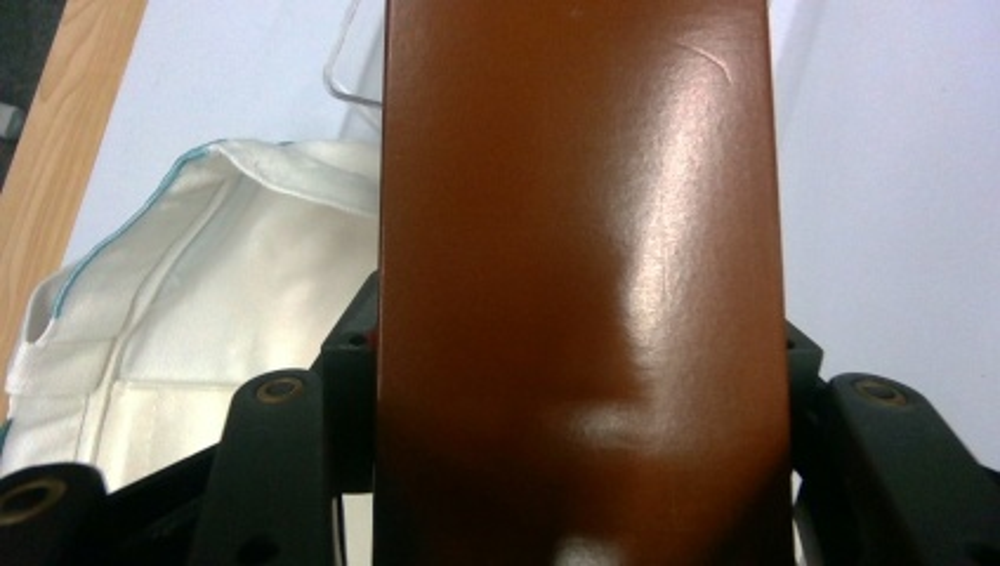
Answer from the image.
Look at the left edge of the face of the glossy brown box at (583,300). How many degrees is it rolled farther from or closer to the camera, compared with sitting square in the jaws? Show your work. Normal (right, down, forward): x=-0.01, y=-0.08, z=-1.00
Line between the fingertips: x=1.00, y=0.00, z=0.00
Result: farther from the camera by 1 deg
